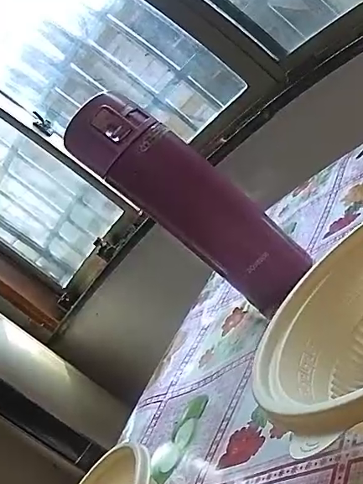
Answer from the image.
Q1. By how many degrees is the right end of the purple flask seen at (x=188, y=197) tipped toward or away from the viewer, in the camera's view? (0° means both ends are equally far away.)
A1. 3° away from the viewer

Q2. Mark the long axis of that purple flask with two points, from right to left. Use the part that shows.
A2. (x=292, y=295) and (x=81, y=107)

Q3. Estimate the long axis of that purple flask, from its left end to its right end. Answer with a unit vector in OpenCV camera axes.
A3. (0.73, 0.68, 0.10)

